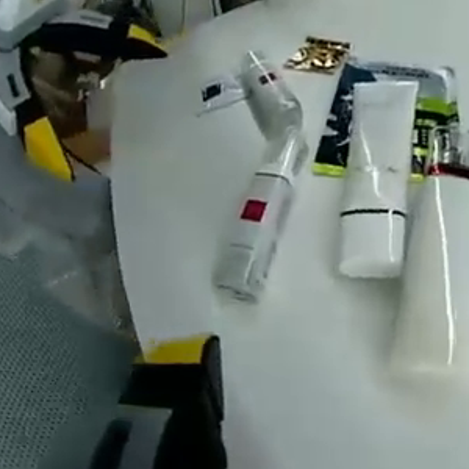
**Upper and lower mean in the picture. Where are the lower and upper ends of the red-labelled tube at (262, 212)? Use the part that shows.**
(234, 296) and (297, 130)

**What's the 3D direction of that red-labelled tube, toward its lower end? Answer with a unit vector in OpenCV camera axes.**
x=-0.36, y=0.86, z=-0.36

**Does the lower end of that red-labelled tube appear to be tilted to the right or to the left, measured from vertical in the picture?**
left

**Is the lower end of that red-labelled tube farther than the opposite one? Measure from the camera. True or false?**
false

